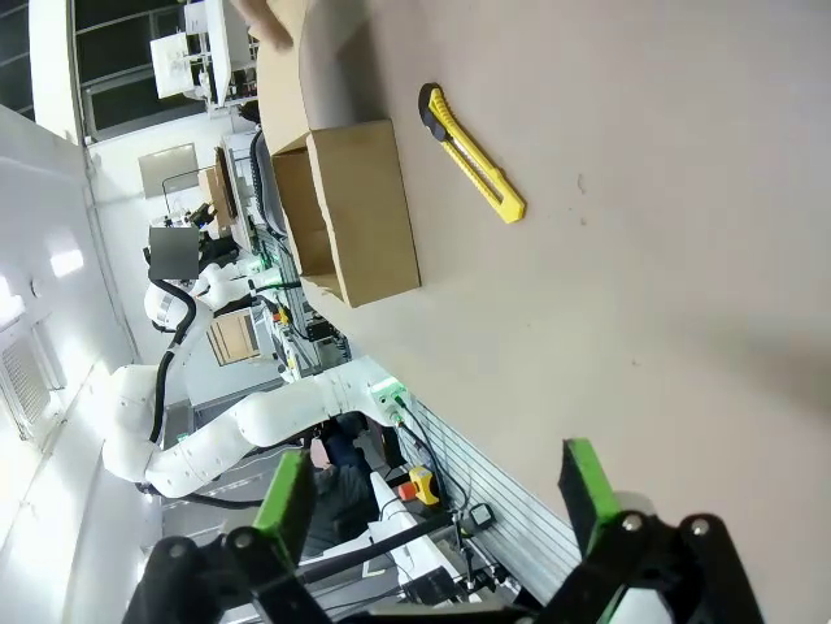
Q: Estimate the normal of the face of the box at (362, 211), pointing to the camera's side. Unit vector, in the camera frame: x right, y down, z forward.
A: x=0.45, y=0.22, z=-0.87
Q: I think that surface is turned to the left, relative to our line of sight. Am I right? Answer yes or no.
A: No.
